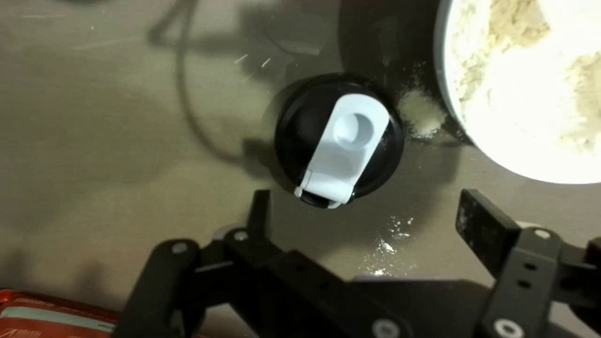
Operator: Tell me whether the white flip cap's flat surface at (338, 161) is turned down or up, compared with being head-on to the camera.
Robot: down
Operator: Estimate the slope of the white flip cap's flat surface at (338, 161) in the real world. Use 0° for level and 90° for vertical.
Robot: 9 degrees
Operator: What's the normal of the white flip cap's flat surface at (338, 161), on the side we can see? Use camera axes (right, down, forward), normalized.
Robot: x=-0.18, y=0.33, z=-0.93
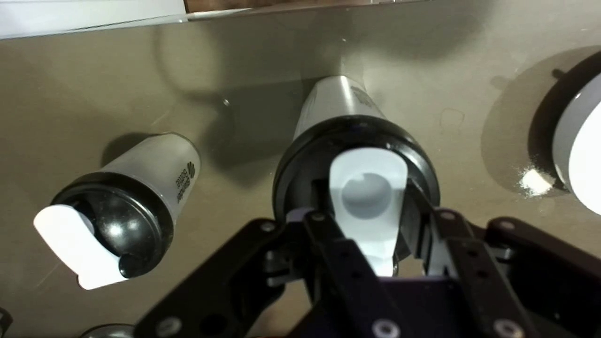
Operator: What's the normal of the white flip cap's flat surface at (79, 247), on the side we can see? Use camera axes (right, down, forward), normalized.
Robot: x=0.07, y=0.41, z=-0.91
